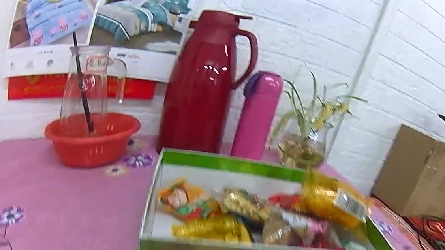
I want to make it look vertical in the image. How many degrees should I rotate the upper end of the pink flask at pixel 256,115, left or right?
Turn it left by 13°

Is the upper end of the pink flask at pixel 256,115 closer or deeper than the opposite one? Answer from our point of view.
Closer

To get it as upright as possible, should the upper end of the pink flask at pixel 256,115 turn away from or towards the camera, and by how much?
Turn it away from the camera by 1°

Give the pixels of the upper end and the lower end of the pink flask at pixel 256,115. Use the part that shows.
267,71 and 246,159

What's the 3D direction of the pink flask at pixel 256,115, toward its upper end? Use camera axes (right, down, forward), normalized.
(0.16, -0.95, -0.26)

